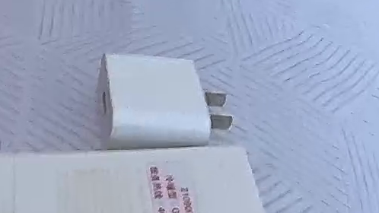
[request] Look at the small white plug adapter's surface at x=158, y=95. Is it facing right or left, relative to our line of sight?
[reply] Right
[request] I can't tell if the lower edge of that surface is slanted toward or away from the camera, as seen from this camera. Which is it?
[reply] Toward
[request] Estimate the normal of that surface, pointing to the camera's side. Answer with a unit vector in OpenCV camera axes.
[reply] x=0.26, y=-0.70, z=-0.67
